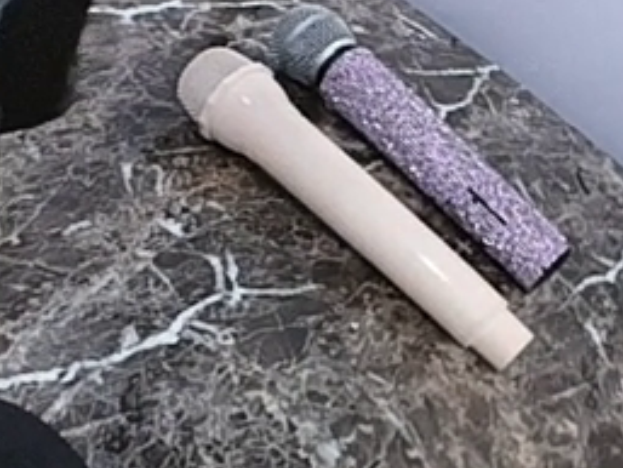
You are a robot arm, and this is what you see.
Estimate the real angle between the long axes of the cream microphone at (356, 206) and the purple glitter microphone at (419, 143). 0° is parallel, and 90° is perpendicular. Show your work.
Ends: right (516, 356); left (194, 59)
Axis, left to right (right, down, forward): (0.70, 0.66, -0.26)
Other ends: right (551, 270); left (283, 19)
Other axis, left to right: (0.64, 0.67, -0.37)
Result: 7 degrees.
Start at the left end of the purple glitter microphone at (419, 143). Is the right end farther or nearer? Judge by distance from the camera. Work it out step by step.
Ends: right (551, 270); left (283, 19)
Axis, left to right (right, down, forward): (0.64, 0.67, -0.37)
Result: Nearer.
